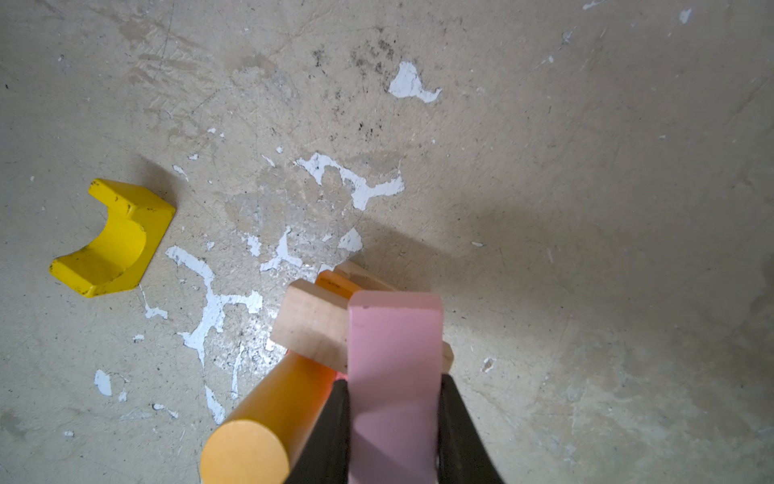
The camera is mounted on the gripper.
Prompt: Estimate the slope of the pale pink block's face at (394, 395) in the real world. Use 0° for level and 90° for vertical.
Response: 4°.

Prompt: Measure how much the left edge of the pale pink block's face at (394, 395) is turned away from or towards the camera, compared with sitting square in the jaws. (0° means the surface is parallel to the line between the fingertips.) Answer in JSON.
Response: {"direction": "none", "degrees": 0}

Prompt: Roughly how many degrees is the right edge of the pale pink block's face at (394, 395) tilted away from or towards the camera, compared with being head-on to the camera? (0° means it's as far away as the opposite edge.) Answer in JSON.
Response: {"direction": "away", "degrees": 2}

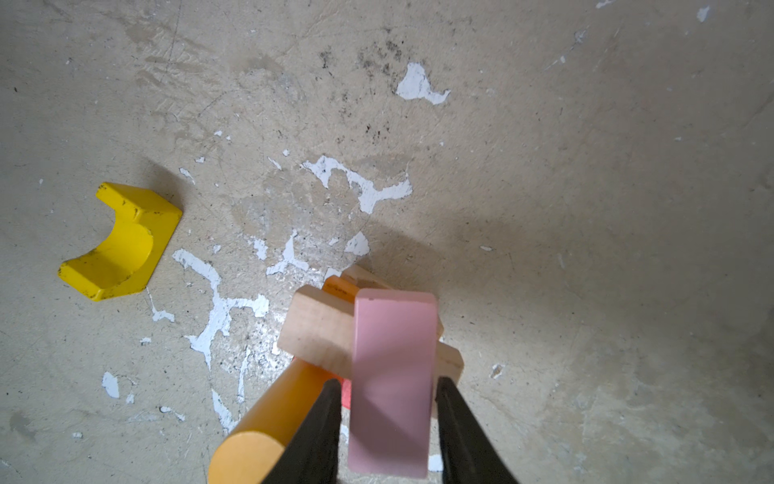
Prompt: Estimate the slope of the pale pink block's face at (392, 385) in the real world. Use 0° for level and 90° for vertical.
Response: 7°.

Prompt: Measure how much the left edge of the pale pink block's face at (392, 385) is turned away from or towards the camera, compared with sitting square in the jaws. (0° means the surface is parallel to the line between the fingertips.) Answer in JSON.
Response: {"direction": "away", "degrees": 2}

